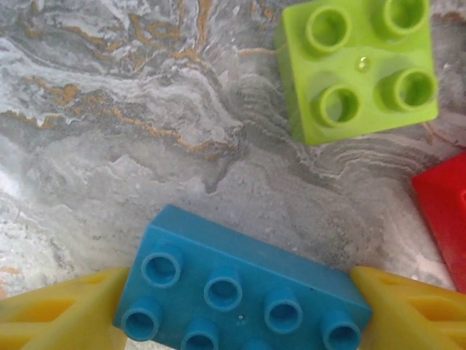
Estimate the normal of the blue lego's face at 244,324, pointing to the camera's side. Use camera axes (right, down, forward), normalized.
x=-0.02, y=0.15, z=-0.99
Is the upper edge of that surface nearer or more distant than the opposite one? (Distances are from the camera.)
Nearer.
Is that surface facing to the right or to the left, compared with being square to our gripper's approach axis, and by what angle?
0 degrees.
